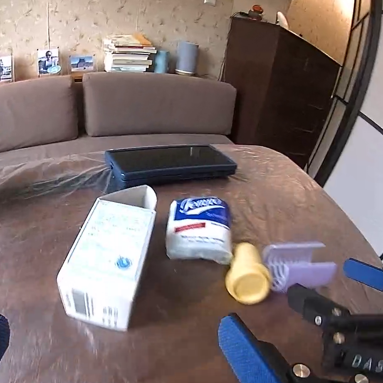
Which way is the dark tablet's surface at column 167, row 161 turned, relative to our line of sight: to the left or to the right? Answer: to the right
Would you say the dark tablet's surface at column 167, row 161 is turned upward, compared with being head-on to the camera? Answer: yes
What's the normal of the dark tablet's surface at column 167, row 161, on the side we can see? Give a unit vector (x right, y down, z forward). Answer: x=0.19, y=-0.84, z=-0.51
